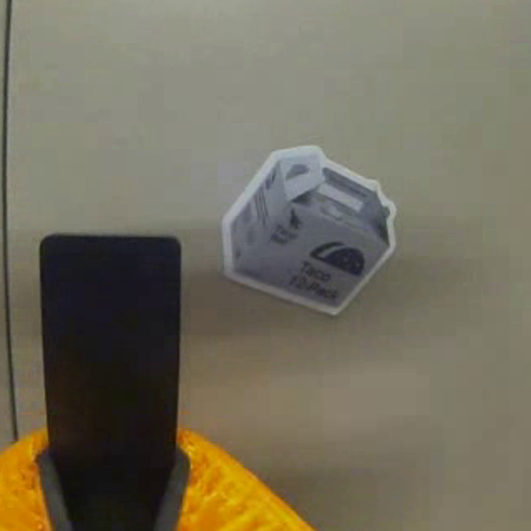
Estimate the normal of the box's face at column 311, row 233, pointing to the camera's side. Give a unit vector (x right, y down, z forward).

(0.14, 0.18, -0.97)

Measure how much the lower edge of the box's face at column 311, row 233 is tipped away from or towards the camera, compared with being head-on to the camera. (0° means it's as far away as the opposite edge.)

6° away

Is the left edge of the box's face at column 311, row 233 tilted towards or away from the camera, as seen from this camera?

Towards

